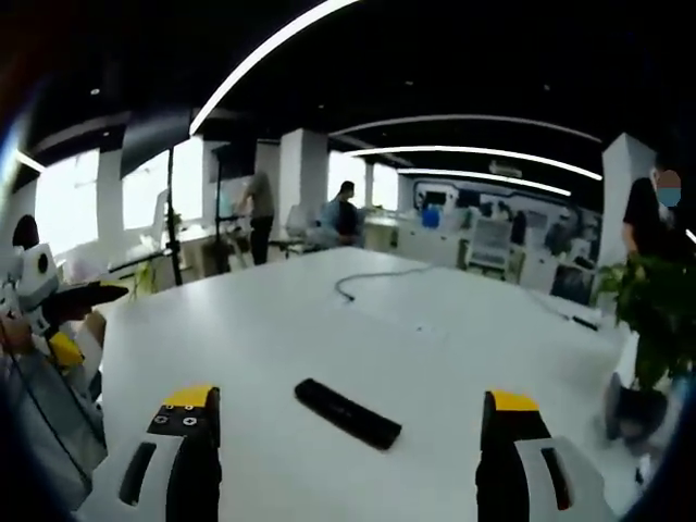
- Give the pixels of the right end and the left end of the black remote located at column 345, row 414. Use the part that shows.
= column 395, row 439 and column 297, row 384
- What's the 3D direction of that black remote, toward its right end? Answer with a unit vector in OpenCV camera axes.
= (0.80, 0.17, -0.57)
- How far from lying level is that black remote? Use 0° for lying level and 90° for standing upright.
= 1°.
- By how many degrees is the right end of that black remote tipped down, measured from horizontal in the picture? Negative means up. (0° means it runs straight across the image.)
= 29
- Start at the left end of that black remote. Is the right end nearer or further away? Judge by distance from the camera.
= Nearer.
